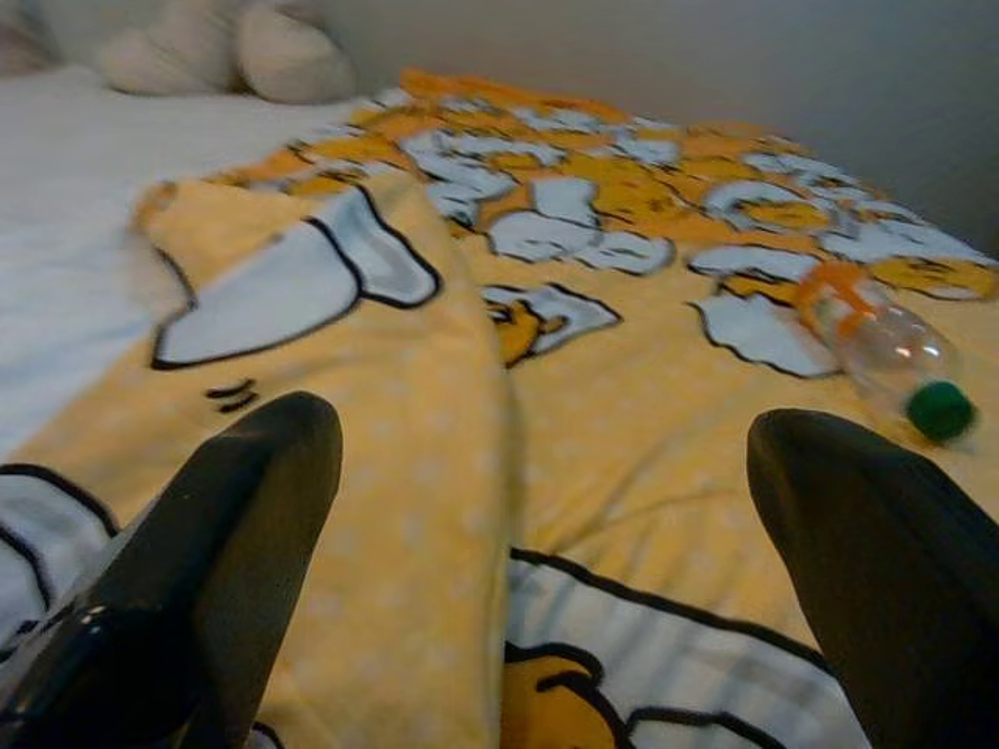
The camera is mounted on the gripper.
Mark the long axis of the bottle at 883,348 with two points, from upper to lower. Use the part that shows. 811,271 and 963,433
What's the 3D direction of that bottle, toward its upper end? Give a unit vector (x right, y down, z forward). x=-0.04, y=-0.59, z=0.80
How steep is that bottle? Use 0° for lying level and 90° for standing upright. 4 degrees
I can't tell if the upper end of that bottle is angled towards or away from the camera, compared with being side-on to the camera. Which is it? away
